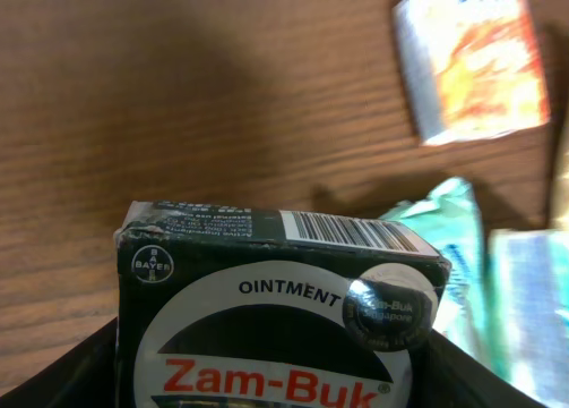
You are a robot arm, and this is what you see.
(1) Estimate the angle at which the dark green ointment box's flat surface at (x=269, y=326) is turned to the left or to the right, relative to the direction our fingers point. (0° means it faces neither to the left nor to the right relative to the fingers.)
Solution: Right by 3°.
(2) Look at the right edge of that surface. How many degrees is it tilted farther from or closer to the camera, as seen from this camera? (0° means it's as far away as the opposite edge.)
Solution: Farther by 5°.
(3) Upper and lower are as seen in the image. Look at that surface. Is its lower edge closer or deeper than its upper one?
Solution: Deeper.
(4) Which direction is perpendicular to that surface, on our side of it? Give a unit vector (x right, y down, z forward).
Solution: (0.12, 0.19, -0.97)
